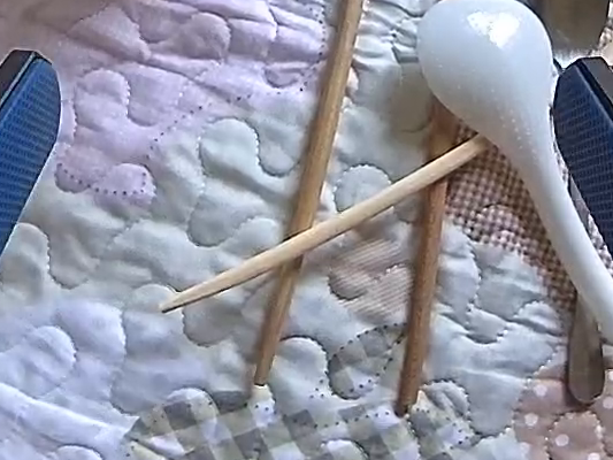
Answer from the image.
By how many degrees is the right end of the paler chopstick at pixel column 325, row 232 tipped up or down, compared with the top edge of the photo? up by 27°
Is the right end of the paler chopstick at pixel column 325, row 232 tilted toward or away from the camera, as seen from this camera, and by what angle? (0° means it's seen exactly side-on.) away by 4°
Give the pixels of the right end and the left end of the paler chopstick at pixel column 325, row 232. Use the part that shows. column 485, row 141 and column 159, row 310
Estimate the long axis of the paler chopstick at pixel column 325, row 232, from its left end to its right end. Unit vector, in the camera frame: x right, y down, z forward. (0.88, -0.47, 0.05)
